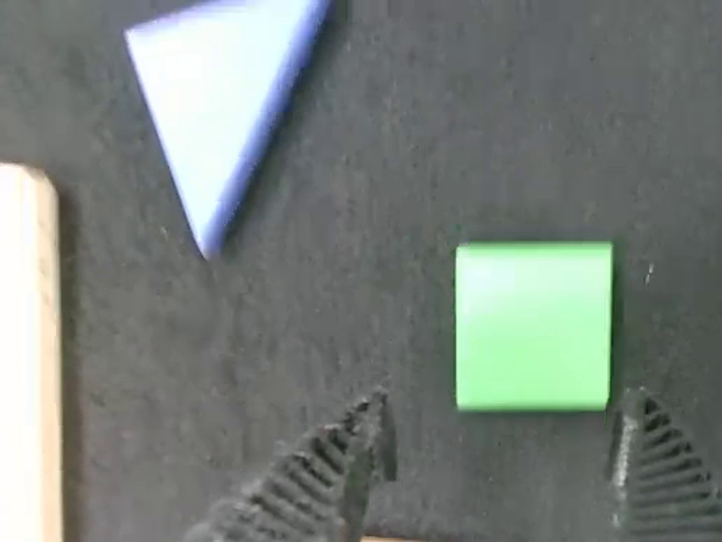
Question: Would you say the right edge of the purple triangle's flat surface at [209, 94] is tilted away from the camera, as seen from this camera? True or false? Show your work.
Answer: Normal (right, down, forward): (-0.10, 0.01, -0.99)
Result: False.

